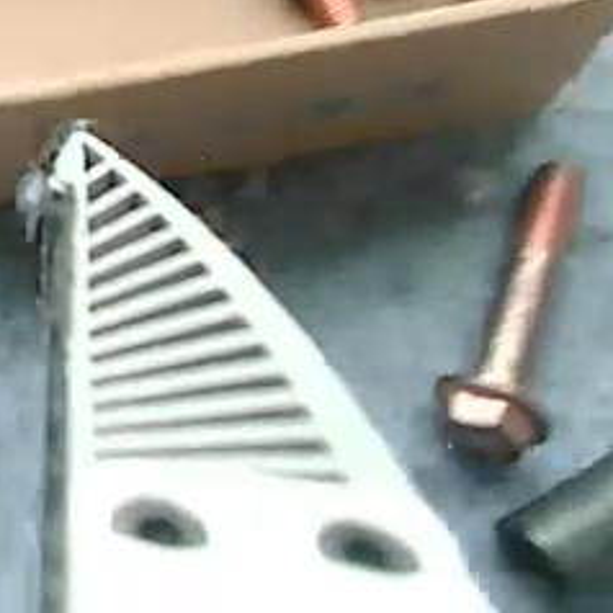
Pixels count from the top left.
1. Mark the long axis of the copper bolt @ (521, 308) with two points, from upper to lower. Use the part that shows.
(561, 163) and (479, 456)
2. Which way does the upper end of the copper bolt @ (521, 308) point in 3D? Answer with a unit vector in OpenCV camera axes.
[0.32, -0.75, 0.57]
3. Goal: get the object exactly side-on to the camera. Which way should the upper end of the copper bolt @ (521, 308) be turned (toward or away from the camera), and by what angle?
turn it toward the camera by 38°
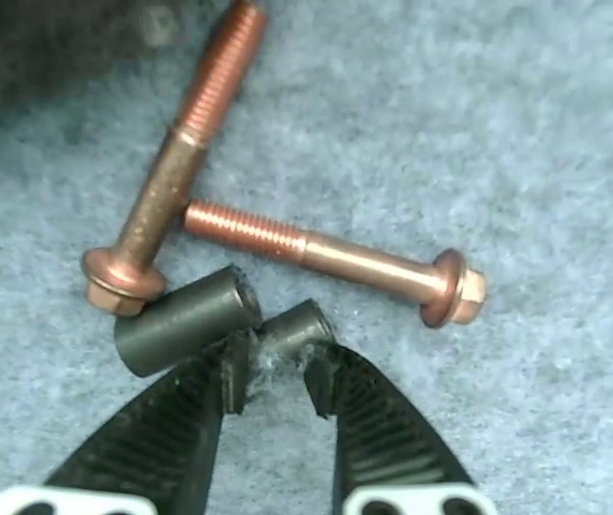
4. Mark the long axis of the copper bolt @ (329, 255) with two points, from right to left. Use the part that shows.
(484, 300) and (185, 213)
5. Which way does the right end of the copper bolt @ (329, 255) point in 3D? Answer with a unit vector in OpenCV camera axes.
[0.95, 0.28, 0.15]
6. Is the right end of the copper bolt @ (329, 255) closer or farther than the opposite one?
farther
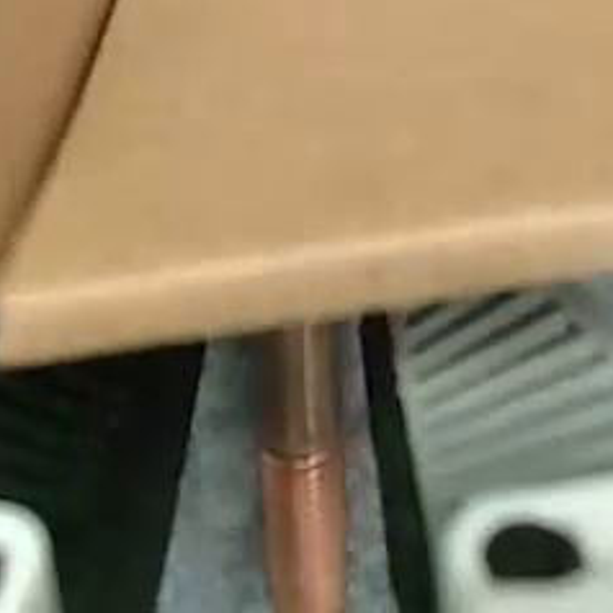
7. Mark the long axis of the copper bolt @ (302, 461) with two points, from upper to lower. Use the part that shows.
(301, 323) and (304, 612)
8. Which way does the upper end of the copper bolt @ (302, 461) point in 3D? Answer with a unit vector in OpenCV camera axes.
[-0.01, -0.77, -0.64]
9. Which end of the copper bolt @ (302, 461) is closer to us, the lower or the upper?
the upper end
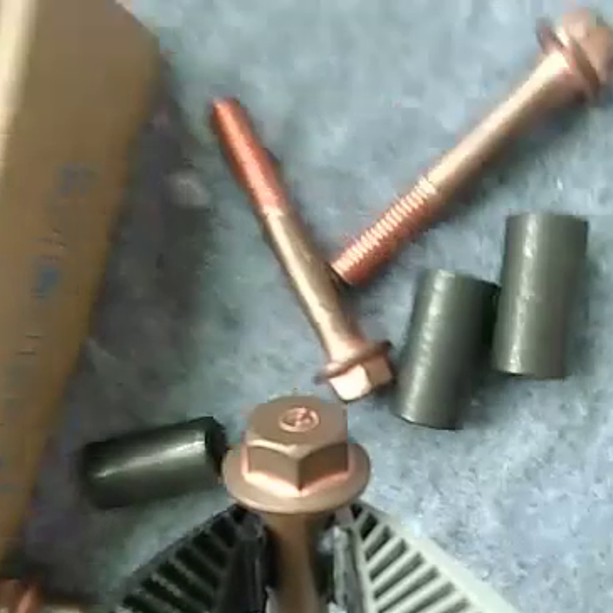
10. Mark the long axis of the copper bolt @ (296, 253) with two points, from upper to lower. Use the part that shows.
(216, 100) and (369, 393)
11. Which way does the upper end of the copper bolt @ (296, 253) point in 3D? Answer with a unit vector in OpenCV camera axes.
[-0.46, -0.88, 0.14]
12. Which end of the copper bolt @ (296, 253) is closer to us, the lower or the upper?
the lower end
